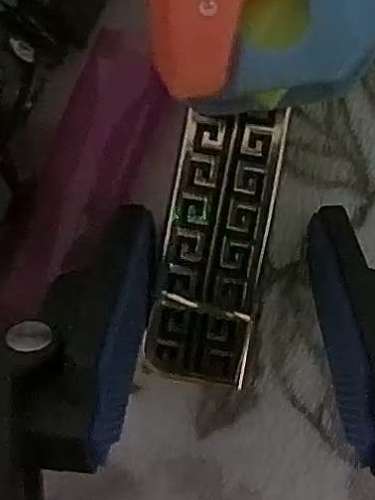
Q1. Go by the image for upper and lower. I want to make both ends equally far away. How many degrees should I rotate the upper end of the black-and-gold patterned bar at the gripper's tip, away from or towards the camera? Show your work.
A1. Ends: upper (237,101); lower (193,383)
Axis, lower to upper (right, down, forward): [0.15, -0.98, -0.12]
Result: turn it away from the camera by 6 degrees

